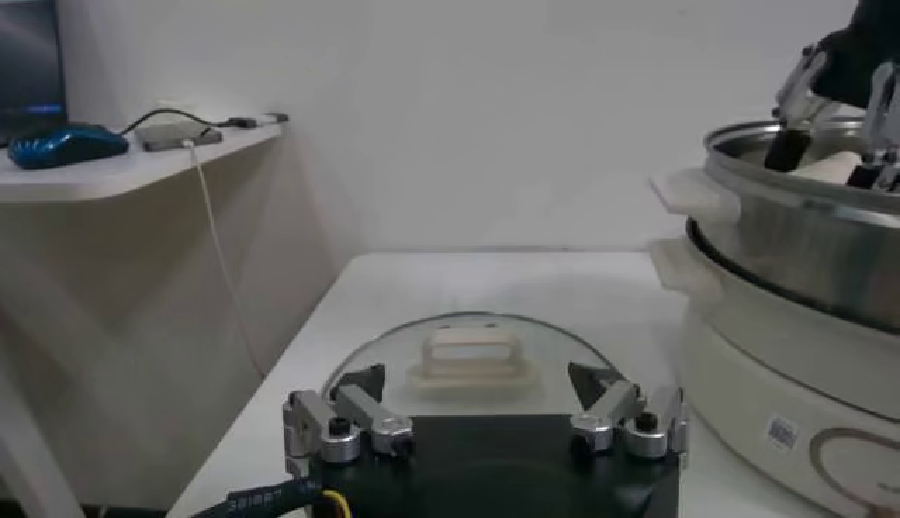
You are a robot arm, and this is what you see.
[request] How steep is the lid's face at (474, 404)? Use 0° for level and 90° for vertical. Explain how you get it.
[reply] Normal (right, down, forward): (-0.05, -0.91, -0.42)
Up: (-0.06, -0.91, -0.41)
Result: 0°
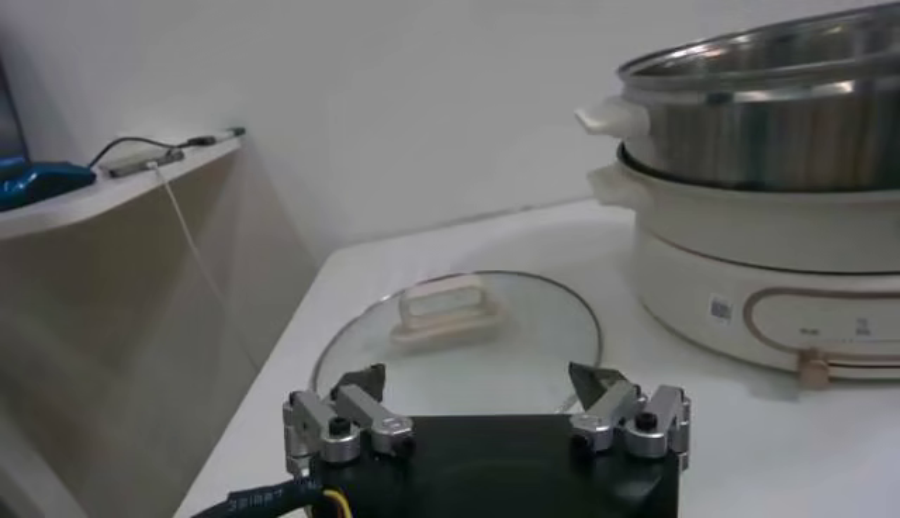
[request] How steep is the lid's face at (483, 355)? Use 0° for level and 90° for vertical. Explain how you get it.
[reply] Normal (right, down, forward): (-0.21, -0.88, -0.43)
Up: (-0.21, -0.88, -0.42)
Result: 1°
